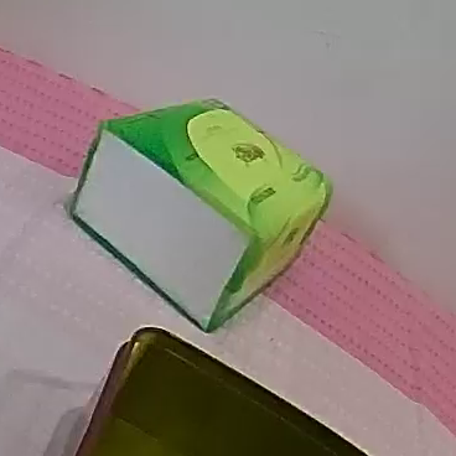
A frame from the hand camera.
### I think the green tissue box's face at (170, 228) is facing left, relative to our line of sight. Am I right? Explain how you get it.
Normal (right, down, forward): (-0.38, 0.20, -0.90)
Result: yes

